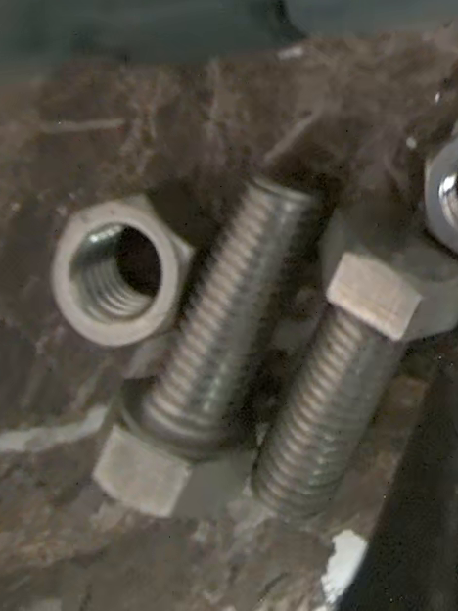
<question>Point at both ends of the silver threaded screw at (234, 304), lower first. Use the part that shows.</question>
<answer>(174, 445) and (285, 183)</answer>
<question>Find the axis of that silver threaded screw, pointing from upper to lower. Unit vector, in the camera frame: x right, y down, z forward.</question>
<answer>[-0.33, 0.87, 0.37]</answer>
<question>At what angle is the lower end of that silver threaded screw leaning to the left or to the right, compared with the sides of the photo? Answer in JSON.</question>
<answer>{"direction": "left", "degrees": 23}</answer>
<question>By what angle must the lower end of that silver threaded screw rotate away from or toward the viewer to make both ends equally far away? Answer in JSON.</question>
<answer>{"turn": "toward", "degrees": 22}</answer>
